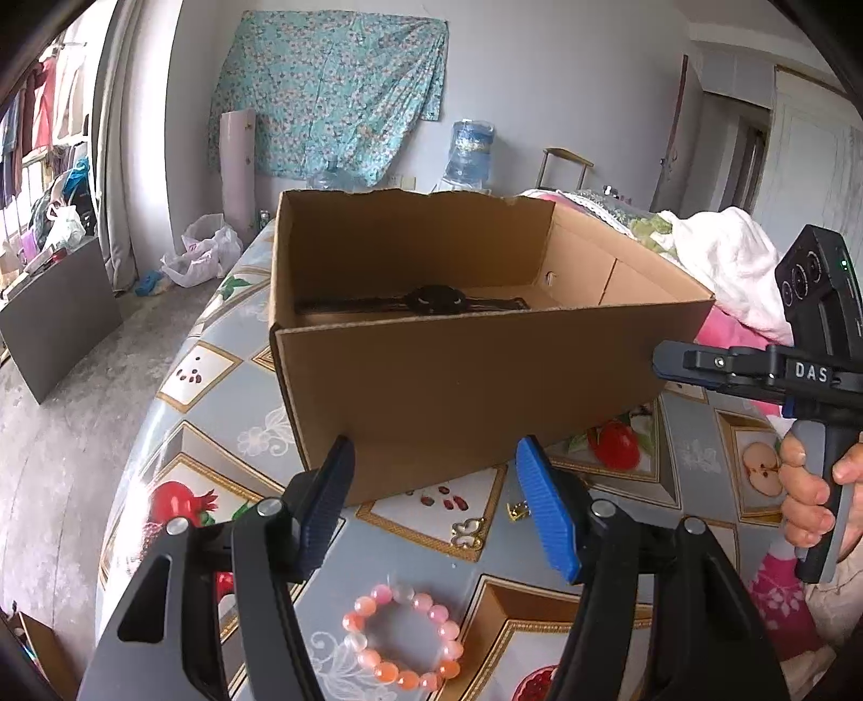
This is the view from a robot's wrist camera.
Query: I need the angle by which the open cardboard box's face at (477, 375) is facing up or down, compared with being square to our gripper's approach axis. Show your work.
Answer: Normal (right, down, forward): (0.35, 0.61, -0.71)
Fingers: (-0.01, -0.23, 0.97)
Result: 27 deg down.
